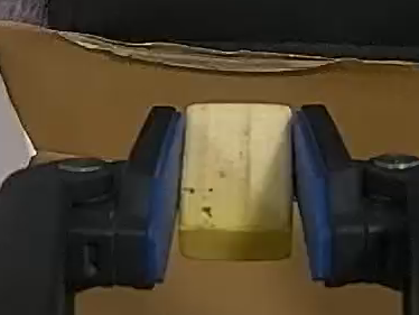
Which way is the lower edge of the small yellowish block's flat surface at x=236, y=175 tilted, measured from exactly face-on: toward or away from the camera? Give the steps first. Normal (right, down, forward): x=-0.05, y=-0.48, z=-0.88
Result: Toward the camera.
